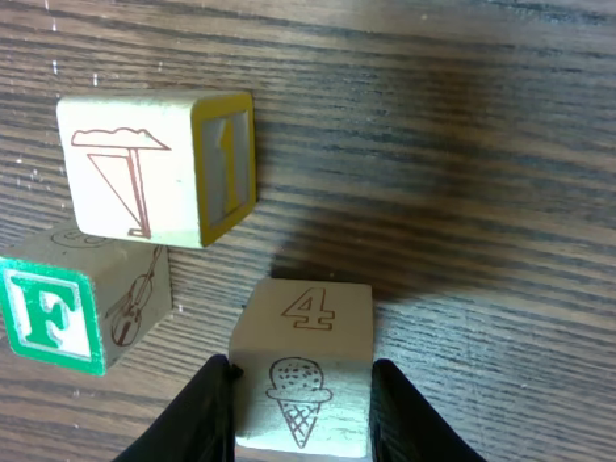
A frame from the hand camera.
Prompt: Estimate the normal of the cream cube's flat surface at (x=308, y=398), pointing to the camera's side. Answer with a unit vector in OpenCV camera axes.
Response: [-0.12, 0.30, -0.95]

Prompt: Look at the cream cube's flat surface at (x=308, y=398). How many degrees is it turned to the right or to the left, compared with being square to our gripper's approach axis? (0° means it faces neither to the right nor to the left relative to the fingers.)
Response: 6 deg left

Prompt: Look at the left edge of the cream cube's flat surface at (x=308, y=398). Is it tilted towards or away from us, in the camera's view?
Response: Away

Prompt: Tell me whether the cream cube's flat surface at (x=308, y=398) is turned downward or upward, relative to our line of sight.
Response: Down

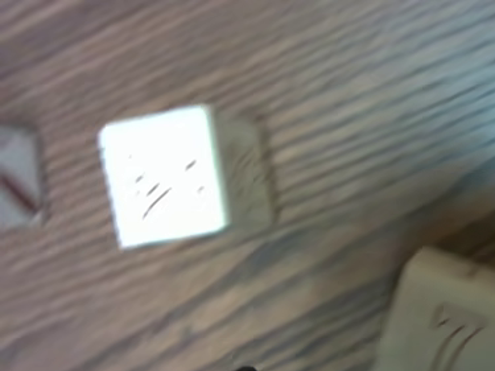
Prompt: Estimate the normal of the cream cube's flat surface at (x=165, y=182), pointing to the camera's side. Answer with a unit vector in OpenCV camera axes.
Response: [-0.47, -0.04, -0.88]

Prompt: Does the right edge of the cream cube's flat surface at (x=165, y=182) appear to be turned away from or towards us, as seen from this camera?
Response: Towards

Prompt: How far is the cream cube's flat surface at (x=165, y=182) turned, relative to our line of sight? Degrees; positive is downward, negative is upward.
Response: -3

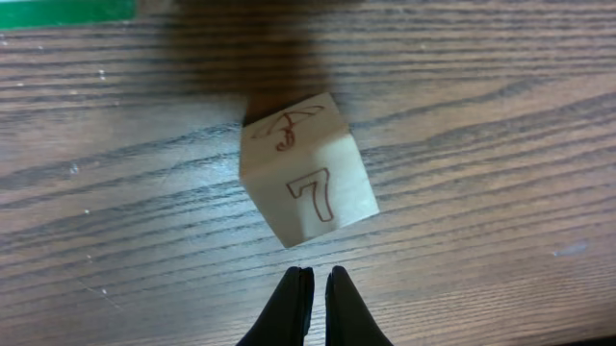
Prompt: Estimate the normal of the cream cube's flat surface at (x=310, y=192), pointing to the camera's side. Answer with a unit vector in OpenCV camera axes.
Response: [0.13, 0.45, -0.88]

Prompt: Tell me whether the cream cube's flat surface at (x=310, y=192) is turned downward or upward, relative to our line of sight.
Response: Down

